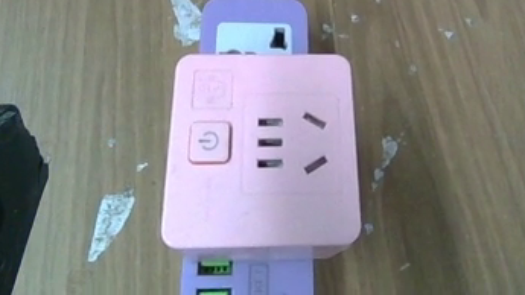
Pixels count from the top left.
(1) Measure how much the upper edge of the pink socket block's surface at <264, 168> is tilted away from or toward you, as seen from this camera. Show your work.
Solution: Normal (right, down, forward): x=0.02, y=-0.21, z=-0.98
Result: 10° away from me
